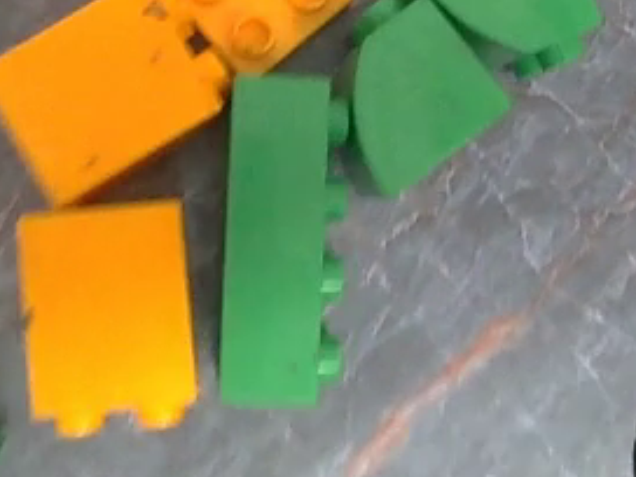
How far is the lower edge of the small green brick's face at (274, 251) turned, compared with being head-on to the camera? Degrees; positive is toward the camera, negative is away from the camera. -4
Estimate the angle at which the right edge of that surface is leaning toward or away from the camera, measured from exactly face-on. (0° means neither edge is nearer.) Away by 4°
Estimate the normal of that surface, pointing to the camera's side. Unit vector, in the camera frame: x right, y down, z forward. (0.12, 0.05, -0.99)
